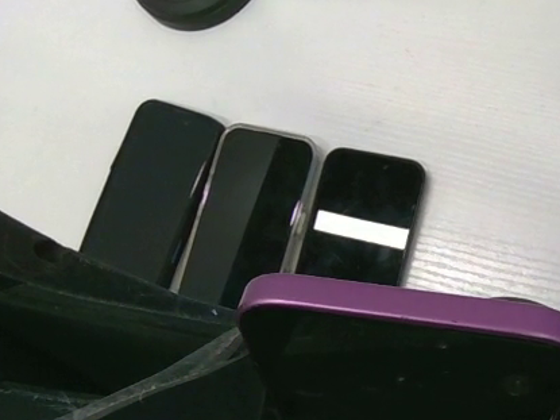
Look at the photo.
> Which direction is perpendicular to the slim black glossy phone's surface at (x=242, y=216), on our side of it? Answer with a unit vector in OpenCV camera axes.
[-0.42, -0.22, -0.88]
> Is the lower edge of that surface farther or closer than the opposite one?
Closer.
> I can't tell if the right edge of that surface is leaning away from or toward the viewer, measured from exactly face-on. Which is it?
Toward.
